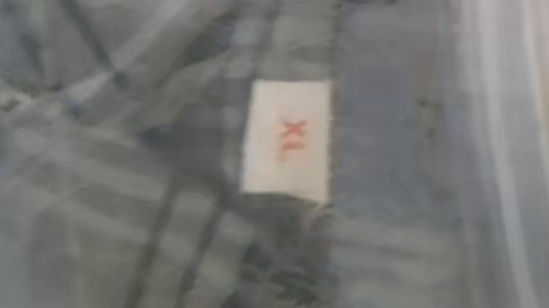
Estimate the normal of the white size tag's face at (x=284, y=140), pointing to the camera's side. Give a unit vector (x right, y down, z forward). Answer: [-0.44, 0.22, -0.87]
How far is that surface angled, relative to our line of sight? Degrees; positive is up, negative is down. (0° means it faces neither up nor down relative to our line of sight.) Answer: -13
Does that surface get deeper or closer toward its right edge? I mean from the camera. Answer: closer
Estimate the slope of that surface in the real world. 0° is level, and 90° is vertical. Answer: 2°
